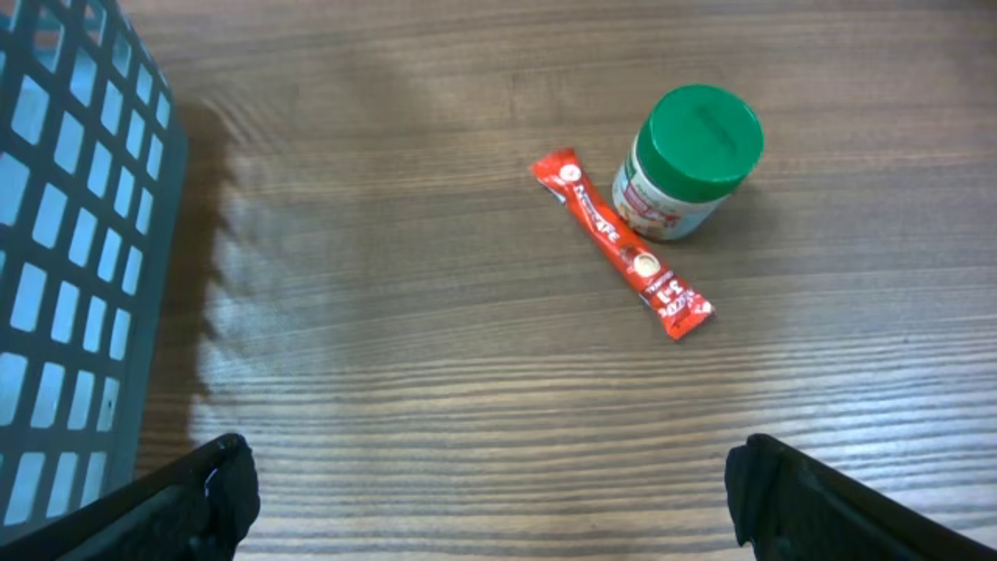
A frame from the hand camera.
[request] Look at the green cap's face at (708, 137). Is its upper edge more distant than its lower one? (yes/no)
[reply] yes
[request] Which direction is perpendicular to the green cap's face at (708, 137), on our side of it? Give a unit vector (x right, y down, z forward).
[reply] x=0.02, y=-0.29, z=-0.96
